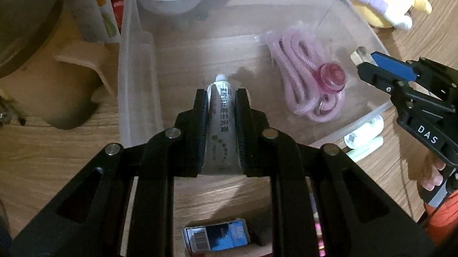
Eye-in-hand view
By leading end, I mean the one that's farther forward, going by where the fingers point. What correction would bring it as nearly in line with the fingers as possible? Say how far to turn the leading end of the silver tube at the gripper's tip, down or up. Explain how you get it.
Ends: upper 220,75; lower 224,175
Axis, lower to upper (right, down, forward): (-0.06, -0.89, 0.45)
Fingers: (-0.04, -0.63, 0.77)
Result: turn it 24 deg down

